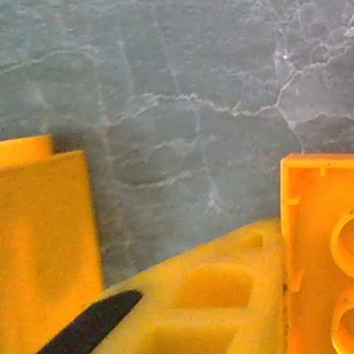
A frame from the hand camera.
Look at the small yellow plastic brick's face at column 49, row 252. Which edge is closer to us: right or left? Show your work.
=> Normal (right, down, forward): x=0.90, y=-0.10, z=-0.43
Result: Left
